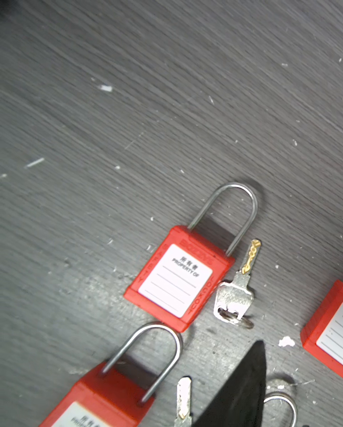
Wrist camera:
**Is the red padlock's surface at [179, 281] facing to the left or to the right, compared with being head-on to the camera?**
left

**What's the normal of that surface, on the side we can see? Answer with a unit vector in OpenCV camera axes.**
(-0.35, -0.05, -0.94)

